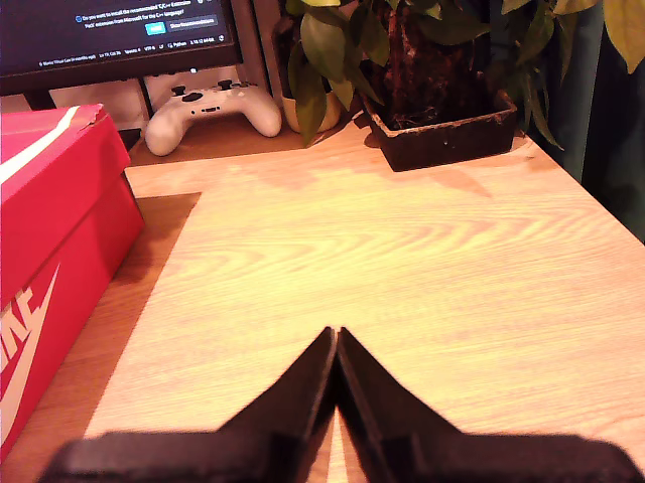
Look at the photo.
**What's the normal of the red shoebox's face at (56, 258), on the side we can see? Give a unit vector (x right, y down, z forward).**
(1.00, -0.02, -0.06)

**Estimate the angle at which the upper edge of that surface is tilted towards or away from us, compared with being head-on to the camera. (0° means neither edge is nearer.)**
away from us by 1 deg

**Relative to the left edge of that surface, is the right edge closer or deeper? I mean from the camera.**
deeper

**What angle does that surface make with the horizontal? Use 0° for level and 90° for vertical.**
85 deg

